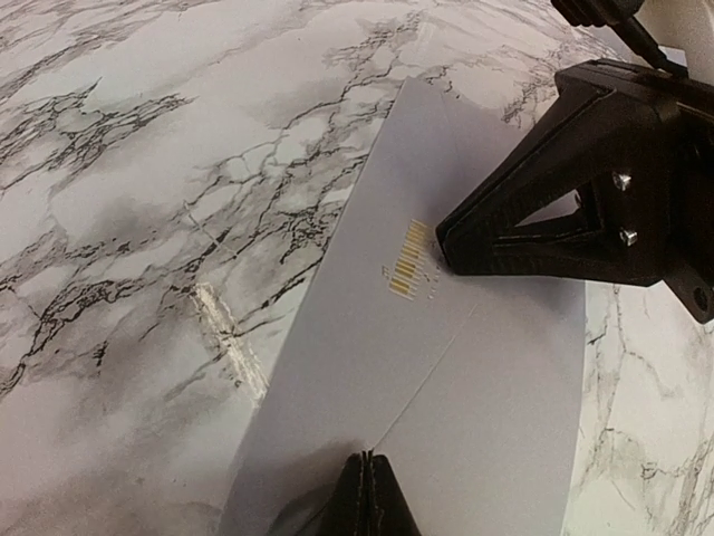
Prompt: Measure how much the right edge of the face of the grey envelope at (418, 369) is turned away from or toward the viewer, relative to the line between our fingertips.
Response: away by 15 degrees

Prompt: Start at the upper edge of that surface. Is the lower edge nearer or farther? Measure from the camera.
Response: nearer

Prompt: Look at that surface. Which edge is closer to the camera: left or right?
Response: left

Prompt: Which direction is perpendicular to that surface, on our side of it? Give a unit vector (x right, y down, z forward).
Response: [0.23, -0.45, -0.86]

